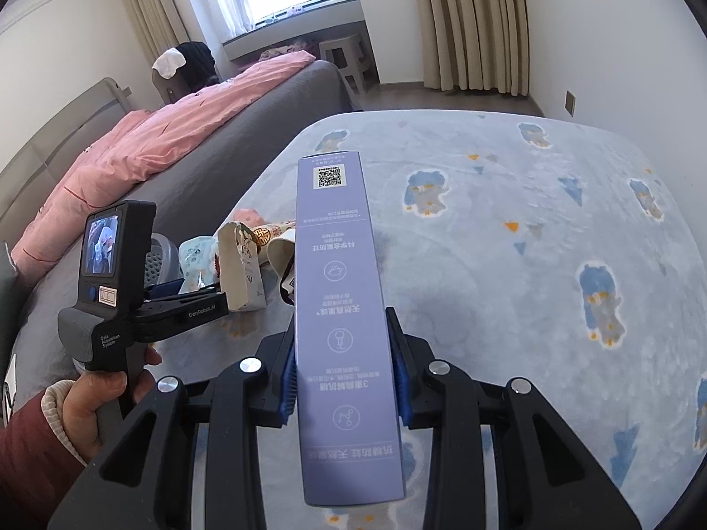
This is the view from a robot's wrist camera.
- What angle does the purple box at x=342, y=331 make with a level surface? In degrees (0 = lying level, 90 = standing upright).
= 11°
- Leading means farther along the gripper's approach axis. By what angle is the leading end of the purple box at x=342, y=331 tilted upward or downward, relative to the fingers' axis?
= Up by 43°
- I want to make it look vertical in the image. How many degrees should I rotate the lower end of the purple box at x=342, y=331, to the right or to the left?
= Turn it left by 5°
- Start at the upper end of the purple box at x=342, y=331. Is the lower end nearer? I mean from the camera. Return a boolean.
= True
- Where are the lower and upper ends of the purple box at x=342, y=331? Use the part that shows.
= x=357, y=504 and x=330, y=152
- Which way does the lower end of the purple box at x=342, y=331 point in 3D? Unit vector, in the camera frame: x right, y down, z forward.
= (0.09, 0.88, -0.46)
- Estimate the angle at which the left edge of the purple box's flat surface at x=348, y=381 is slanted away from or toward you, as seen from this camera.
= Away by 4°
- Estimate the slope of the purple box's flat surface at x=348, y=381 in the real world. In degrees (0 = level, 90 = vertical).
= 13°
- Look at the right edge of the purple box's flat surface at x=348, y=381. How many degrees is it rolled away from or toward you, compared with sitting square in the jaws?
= Toward by 5°
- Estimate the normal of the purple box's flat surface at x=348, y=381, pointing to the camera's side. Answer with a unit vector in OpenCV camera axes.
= (-0.06, -0.49, -0.87)
